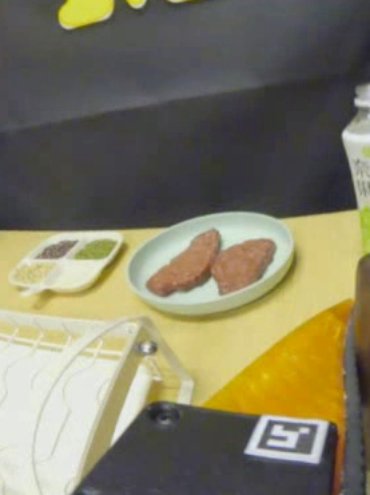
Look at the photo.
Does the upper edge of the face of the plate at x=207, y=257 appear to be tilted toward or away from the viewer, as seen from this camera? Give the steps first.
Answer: Normal (right, down, forward): [-0.35, -0.80, -0.50]
Result: away
